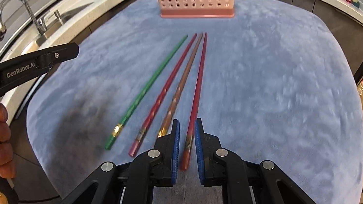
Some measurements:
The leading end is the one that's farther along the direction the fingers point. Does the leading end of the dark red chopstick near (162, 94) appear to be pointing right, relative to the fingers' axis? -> Yes
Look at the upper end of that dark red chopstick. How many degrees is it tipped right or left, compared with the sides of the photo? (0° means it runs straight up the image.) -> 28° right
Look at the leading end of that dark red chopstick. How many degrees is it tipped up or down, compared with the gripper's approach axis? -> 39° up
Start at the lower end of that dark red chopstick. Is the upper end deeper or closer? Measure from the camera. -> Deeper
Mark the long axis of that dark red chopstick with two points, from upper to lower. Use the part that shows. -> (196, 33) and (131, 156)
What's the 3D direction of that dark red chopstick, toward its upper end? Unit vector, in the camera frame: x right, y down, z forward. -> (0.36, -0.81, 0.46)
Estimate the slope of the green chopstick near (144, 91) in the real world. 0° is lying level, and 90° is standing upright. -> 0°
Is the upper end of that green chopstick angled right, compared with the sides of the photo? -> Yes
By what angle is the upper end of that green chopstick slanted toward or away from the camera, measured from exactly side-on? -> 27° away from the camera
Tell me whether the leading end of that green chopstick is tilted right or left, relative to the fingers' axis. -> Right
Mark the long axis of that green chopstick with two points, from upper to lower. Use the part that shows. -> (187, 35) and (105, 149)
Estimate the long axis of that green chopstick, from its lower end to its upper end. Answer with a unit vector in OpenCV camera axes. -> (0.44, -0.79, 0.43)
